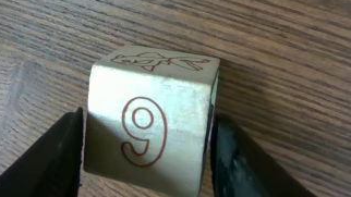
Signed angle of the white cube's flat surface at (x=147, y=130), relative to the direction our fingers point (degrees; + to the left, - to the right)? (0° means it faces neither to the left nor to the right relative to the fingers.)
14
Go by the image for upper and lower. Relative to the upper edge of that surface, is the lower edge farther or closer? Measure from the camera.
farther
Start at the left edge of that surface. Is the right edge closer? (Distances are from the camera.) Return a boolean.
true
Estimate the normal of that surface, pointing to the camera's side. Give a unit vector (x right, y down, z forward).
(-0.15, 0.27, -0.95)
